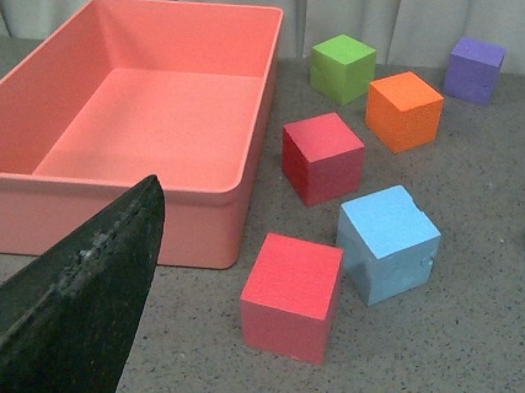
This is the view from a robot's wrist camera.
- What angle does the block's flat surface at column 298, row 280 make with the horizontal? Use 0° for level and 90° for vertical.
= 2 degrees.
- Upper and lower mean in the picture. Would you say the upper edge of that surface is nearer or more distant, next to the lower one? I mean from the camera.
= More distant.
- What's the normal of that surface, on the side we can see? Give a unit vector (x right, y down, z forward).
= (-0.03, -0.69, -0.72)
